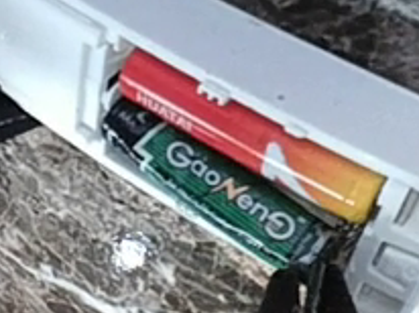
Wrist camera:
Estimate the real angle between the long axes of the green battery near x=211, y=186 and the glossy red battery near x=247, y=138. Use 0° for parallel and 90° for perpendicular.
3 deg.

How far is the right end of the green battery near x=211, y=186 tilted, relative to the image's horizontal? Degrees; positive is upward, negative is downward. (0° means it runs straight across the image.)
-34

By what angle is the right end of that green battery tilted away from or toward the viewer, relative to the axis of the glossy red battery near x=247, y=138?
Toward by 1 deg.

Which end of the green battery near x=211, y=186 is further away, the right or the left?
Left.

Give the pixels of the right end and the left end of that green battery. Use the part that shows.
x=318, y=256 and x=107, y=113

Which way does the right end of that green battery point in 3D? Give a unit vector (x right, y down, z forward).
(0.79, 0.53, -0.31)

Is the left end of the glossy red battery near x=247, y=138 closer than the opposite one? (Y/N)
N

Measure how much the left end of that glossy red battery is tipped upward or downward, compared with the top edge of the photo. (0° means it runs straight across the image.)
Up by 29 deg.

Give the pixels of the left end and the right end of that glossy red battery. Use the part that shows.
x=123, y=65 and x=374, y=206

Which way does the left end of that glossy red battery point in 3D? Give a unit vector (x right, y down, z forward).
(-0.82, -0.49, 0.30)

